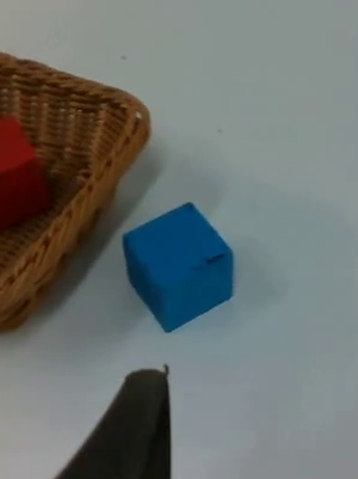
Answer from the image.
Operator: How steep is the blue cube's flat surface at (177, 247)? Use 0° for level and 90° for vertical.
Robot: 1 degree
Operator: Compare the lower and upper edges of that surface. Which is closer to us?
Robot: lower
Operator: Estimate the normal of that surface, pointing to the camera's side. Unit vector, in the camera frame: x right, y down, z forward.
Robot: x=-0.04, y=-0.63, z=-0.78
